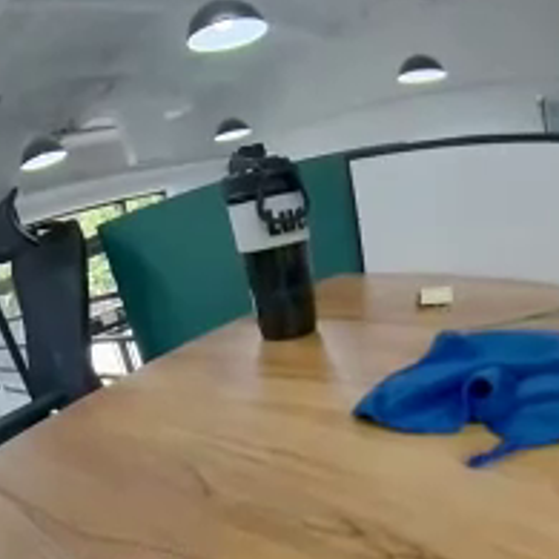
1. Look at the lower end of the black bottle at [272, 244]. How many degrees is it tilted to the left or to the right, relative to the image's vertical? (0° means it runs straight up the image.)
Right by 10 degrees
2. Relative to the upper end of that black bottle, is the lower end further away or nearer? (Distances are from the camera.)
Further away
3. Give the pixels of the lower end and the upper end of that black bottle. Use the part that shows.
[287, 339] and [252, 145]
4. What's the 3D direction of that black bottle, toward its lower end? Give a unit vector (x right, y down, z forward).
x=0.16, y=0.95, z=0.26
